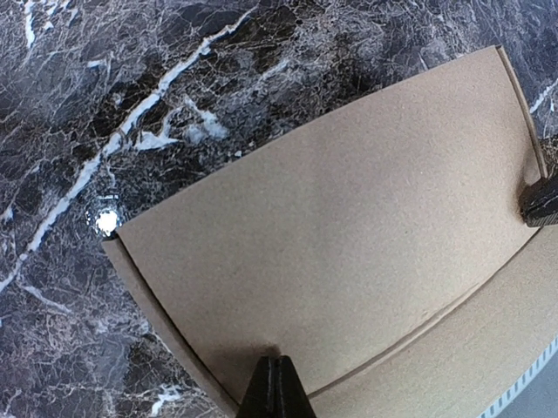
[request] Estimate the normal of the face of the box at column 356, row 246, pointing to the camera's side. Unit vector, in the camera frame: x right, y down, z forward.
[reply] x=0.15, y=0.06, z=-0.99
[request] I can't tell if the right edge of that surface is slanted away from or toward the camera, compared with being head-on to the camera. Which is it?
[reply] away
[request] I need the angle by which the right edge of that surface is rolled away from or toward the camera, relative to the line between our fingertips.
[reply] away by 8 deg
